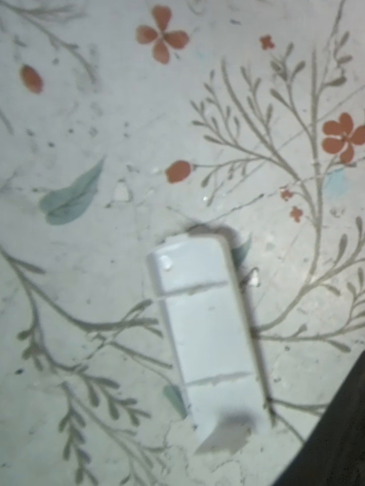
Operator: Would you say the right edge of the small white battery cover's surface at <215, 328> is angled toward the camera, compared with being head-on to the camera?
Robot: yes
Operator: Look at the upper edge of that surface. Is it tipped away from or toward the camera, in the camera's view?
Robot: toward
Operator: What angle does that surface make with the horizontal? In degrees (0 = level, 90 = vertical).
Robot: 7°
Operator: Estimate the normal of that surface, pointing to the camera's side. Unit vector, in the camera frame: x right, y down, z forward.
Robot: (-0.57, 0.32, -0.75)
